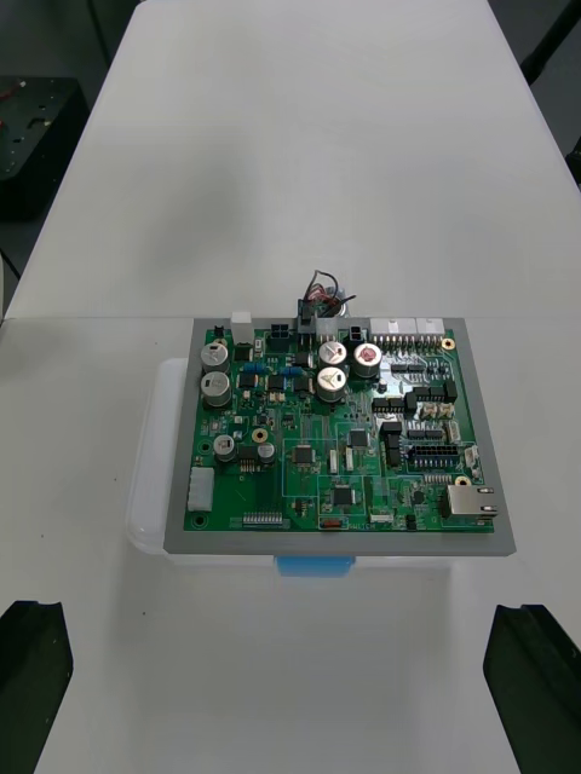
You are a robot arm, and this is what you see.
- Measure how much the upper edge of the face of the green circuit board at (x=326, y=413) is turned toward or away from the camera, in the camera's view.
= Away by 27 degrees
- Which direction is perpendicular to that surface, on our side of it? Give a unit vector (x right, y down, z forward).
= [-0.02, -0.50, -0.87]
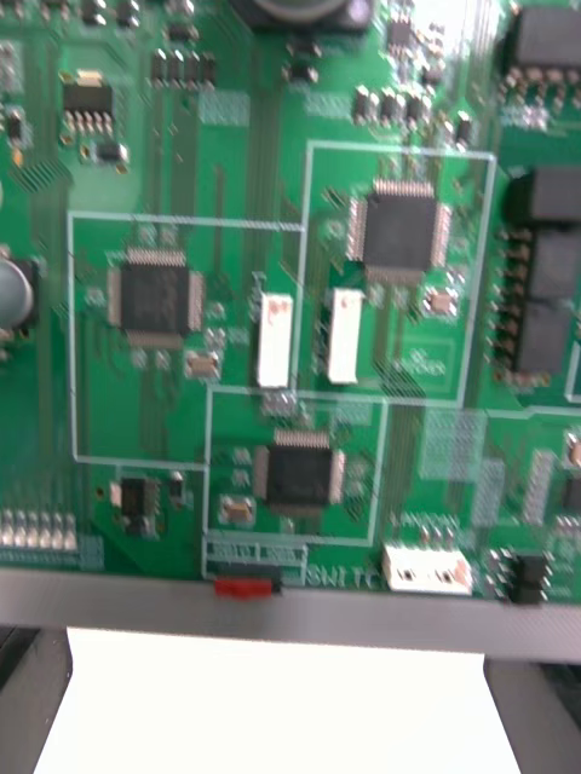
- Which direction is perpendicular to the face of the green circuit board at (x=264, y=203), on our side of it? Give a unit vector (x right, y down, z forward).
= [-0.01, 0.20, -0.98]
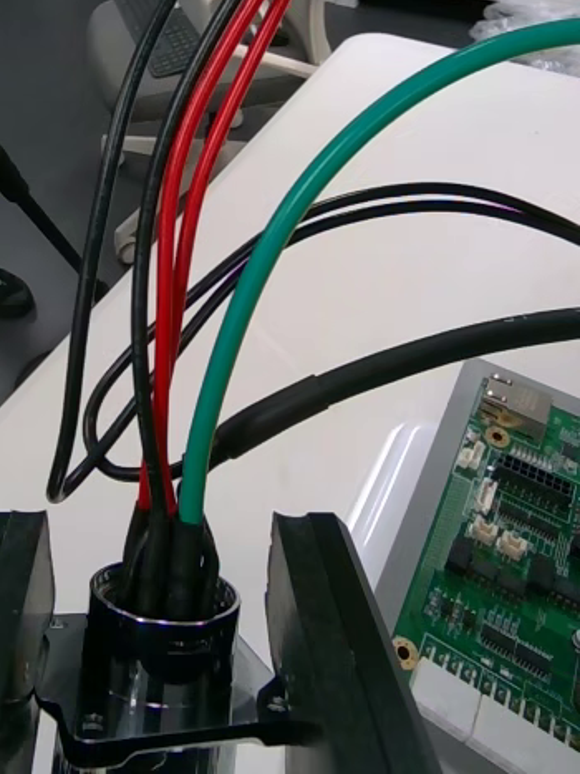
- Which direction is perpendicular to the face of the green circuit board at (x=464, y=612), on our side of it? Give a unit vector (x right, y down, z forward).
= [0.07, -0.58, -0.81]
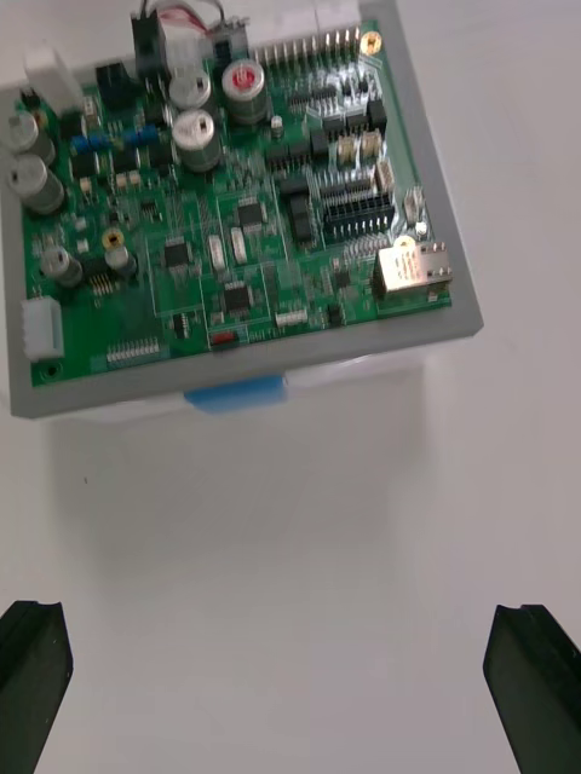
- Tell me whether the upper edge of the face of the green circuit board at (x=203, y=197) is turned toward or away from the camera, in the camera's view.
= Away
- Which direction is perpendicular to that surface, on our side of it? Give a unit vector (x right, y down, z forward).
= [-0.09, -0.17, -0.98]
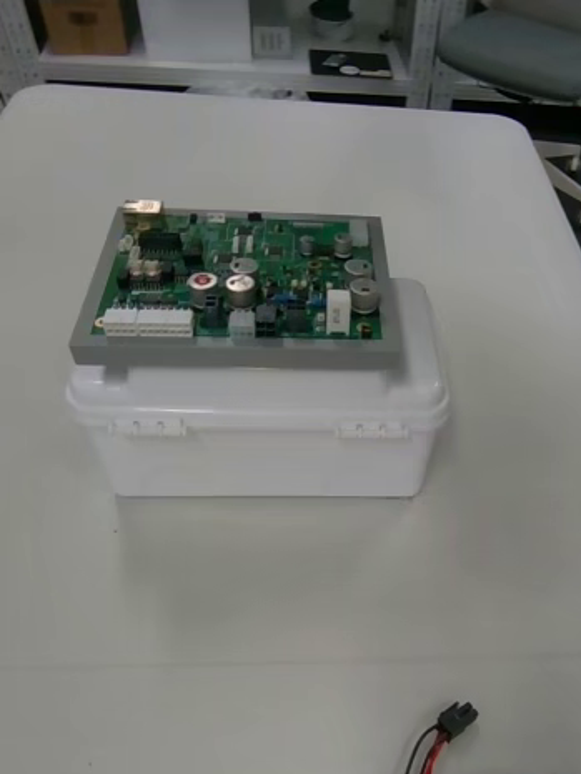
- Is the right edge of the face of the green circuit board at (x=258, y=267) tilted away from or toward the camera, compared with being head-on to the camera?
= Toward
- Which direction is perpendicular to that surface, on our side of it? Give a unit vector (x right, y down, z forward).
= [-0.10, -0.74, -0.66]
